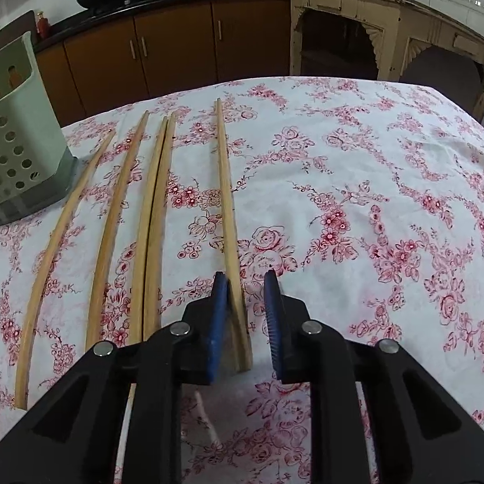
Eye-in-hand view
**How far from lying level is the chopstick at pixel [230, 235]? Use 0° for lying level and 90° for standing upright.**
0 degrees

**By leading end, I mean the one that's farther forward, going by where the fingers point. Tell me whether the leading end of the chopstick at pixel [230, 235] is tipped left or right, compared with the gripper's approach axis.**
left

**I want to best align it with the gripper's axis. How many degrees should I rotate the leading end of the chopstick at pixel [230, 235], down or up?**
turn it down by 36 degrees

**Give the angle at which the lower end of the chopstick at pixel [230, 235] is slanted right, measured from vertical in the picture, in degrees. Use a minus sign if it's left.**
5

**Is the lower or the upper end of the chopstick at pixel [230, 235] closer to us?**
the lower end

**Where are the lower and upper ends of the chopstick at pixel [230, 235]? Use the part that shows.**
[245, 371] and [219, 98]

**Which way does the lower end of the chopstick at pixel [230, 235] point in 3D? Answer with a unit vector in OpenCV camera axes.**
[0.10, 0.82, -0.56]

